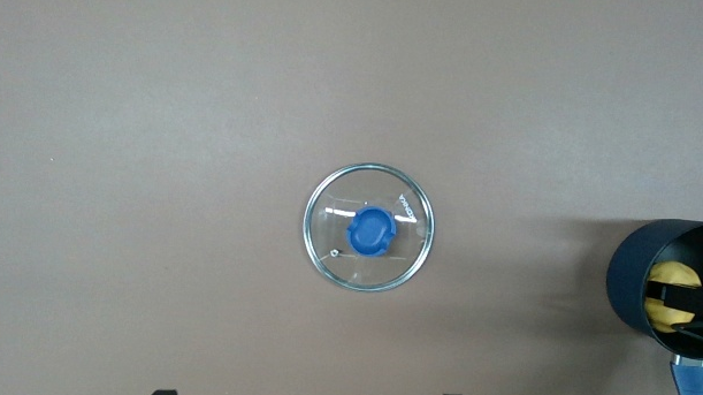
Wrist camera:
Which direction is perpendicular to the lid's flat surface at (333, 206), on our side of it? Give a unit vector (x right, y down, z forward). (0.02, 0.03, -1.00)
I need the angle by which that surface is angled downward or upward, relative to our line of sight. down by 3 degrees
